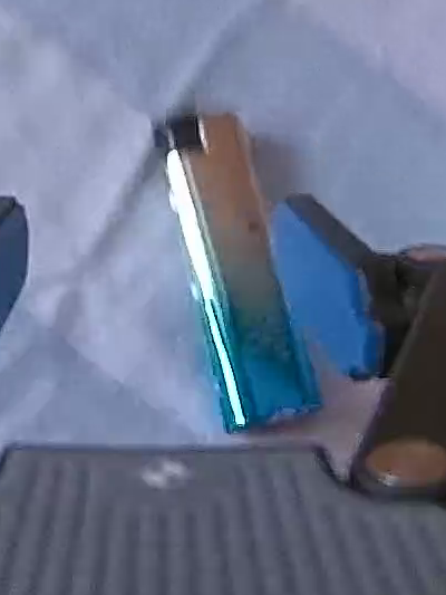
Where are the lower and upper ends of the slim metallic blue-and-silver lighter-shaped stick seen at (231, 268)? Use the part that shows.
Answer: (265, 428) and (196, 108)
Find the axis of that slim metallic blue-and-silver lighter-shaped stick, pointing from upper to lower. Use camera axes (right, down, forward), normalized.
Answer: x=0.20, y=0.96, z=-0.21
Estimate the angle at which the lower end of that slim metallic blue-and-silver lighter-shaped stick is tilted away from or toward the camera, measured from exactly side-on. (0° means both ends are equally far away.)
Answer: 15° toward the camera
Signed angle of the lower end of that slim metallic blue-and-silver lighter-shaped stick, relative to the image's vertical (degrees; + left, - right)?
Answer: -12
